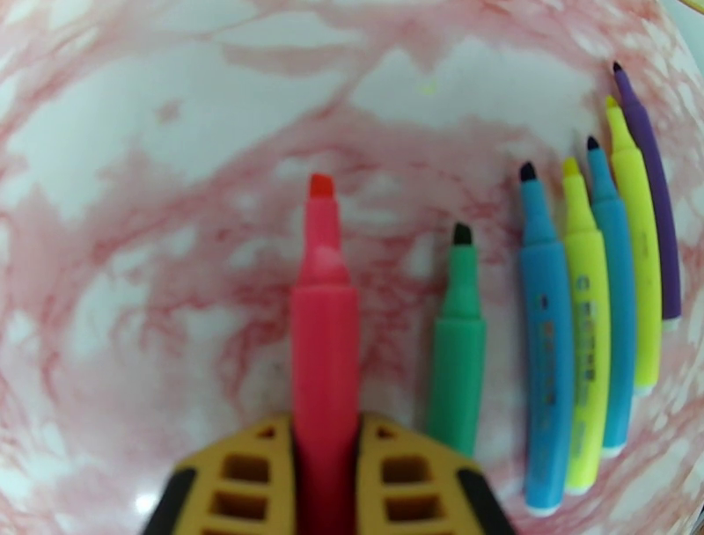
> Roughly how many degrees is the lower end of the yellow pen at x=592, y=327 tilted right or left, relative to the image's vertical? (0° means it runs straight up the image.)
right by 2 degrees
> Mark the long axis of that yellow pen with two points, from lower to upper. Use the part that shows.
x=579, y=494 and x=567, y=158
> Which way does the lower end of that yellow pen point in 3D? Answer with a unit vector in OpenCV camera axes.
[0.12, 0.99, -0.06]
